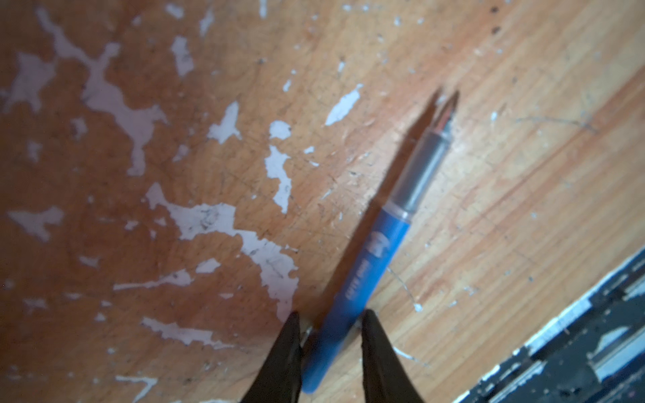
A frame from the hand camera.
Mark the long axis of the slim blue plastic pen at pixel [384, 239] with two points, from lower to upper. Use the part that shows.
[303, 391] and [461, 94]
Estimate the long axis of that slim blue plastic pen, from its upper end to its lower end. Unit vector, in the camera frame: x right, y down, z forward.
x=-0.44, y=0.88, z=0.19
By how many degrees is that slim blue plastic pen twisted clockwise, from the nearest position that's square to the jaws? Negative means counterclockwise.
28
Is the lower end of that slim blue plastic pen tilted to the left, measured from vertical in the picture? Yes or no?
yes
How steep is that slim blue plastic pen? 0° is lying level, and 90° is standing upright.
1°
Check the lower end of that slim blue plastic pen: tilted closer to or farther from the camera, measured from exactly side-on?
farther
